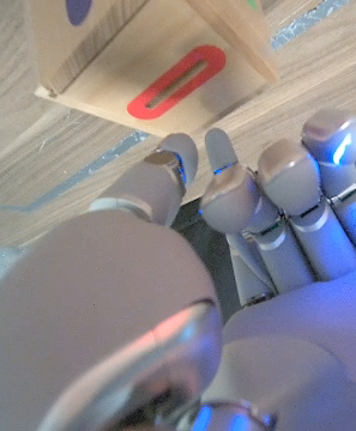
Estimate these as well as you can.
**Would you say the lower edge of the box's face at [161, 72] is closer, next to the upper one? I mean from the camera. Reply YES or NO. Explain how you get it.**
Normal (right, down, forward): [0.21, 0.94, -0.26]
Result: NO

